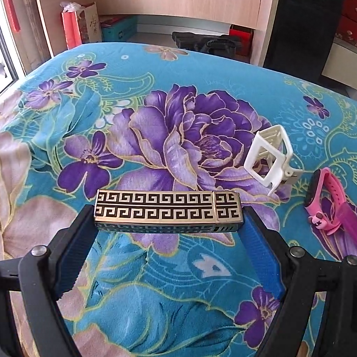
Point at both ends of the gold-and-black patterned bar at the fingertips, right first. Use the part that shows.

<244, 209> and <93, 211>

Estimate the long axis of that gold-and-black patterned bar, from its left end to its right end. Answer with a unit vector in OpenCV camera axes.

[1.00, -0.01, 0.07]

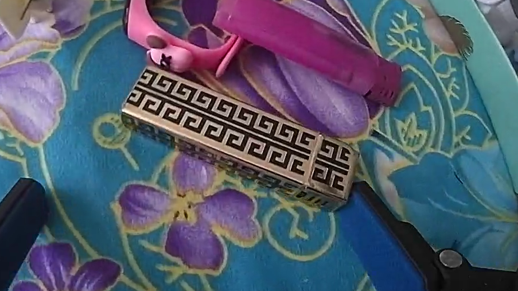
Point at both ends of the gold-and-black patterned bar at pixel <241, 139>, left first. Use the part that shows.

<130, 88> and <352, 187>

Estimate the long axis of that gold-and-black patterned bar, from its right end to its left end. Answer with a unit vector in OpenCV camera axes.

[-0.91, -0.41, -0.04]

